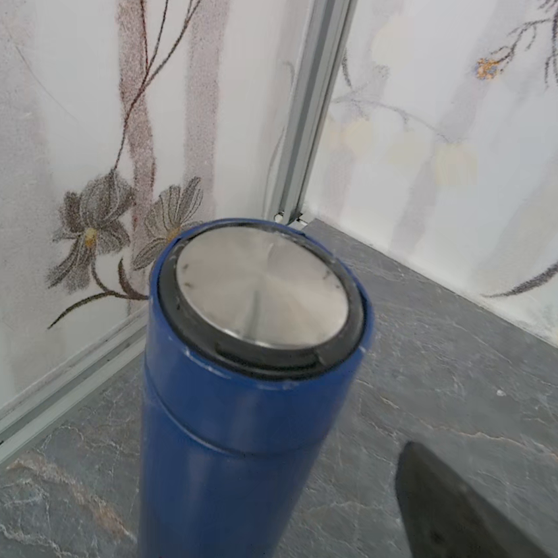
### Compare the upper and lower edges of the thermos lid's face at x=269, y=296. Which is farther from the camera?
the upper edge

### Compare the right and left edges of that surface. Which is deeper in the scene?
the right edge

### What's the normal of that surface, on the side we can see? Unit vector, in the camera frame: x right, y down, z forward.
(0.26, -0.72, -0.65)

